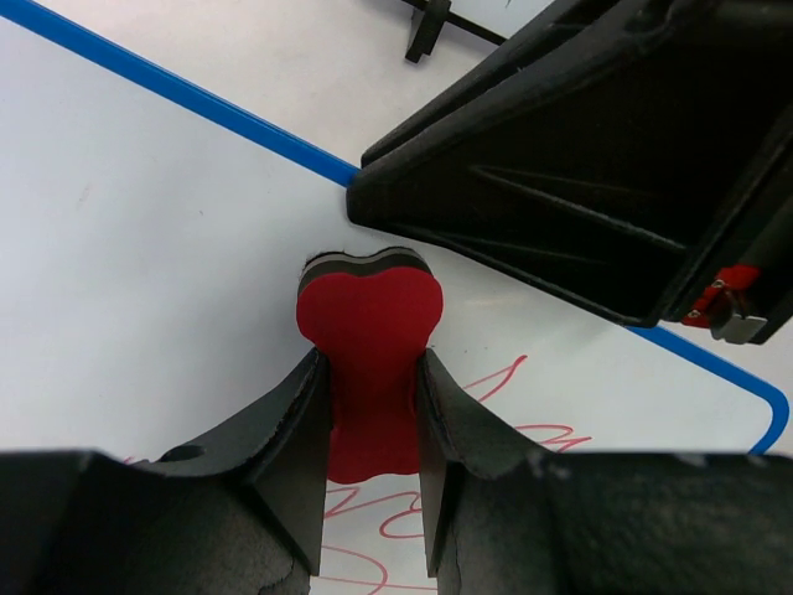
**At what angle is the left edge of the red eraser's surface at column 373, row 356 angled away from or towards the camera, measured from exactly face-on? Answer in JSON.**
{"direction": "towards", "degrees": 3}

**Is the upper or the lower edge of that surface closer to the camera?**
Upper.

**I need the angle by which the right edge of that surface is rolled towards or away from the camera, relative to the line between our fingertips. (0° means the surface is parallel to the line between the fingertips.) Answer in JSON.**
{"direction": "away", "degrees": 6}

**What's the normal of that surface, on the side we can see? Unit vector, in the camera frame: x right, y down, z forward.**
x=0.09, y=0.38, z=-0.92

